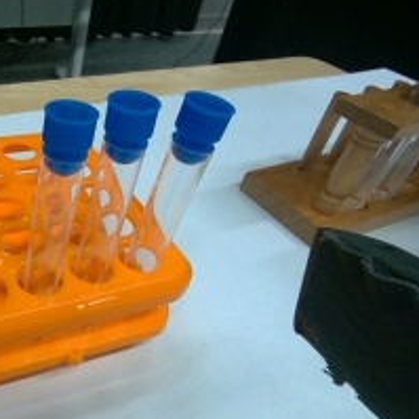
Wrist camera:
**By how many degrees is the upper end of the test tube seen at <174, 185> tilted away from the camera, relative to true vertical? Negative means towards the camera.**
-2

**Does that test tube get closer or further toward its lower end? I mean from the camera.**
Further

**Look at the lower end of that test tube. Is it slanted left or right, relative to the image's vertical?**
Left

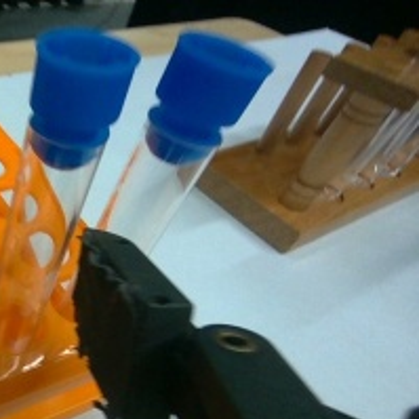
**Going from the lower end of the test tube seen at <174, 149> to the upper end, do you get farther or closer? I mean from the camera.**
Closer

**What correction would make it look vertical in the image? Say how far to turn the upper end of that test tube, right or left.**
Turn it 29° left

